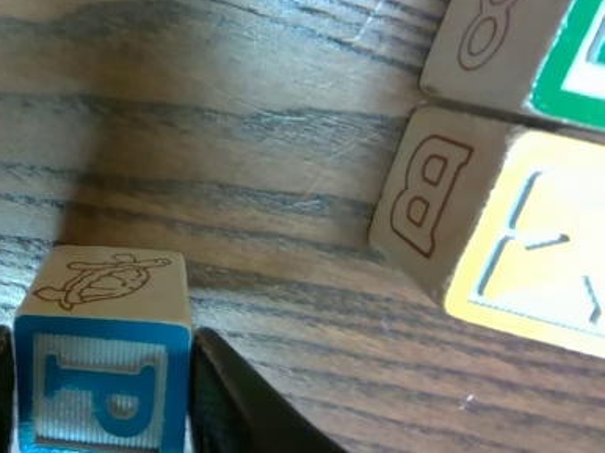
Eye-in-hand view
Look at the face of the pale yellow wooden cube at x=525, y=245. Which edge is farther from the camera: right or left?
Right.
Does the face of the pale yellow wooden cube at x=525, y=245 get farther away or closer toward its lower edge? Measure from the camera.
Farther away.
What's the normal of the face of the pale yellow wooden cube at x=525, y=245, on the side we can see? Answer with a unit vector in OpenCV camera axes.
[0.26, 0.33, -0.91]
